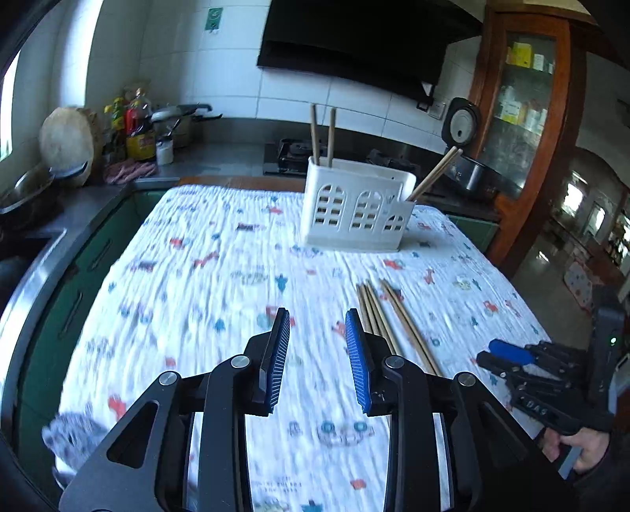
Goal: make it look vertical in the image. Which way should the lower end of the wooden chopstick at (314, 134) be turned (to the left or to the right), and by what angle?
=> turn it 4 degrees to the left
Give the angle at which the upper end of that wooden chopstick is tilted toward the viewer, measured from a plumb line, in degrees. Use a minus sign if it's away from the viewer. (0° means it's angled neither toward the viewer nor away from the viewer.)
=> 20
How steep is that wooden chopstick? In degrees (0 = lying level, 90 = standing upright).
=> 67 degrees
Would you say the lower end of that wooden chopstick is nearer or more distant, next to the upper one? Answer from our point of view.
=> more distant
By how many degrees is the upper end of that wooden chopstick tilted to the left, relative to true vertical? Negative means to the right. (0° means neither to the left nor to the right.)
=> 13
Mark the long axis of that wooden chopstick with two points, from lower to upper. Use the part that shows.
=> (317, 165) and (312, 103)
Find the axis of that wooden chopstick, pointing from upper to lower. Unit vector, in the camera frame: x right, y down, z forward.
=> x=0.07, y=0.56, z=0.83
